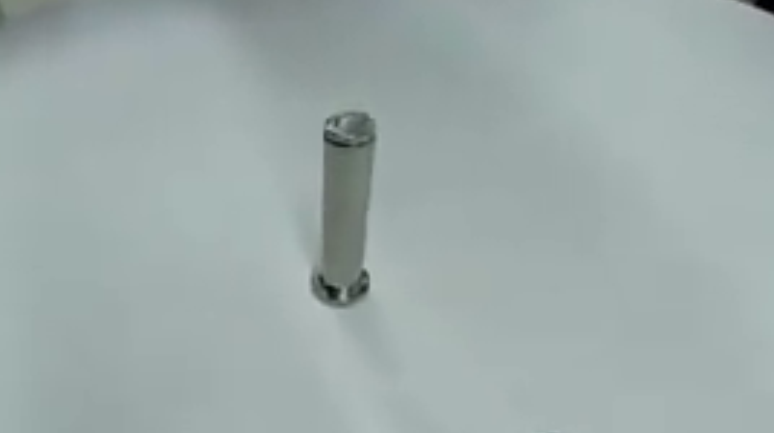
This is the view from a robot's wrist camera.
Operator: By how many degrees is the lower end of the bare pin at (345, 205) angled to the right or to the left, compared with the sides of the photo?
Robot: left by 4°
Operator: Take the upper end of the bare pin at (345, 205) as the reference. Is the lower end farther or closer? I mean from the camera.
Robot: farther
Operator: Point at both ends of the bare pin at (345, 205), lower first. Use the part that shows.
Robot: (337, 301) and (352, 110)
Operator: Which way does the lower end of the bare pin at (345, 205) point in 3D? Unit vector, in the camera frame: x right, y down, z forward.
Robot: [-0.12, 0.71, 0.69]
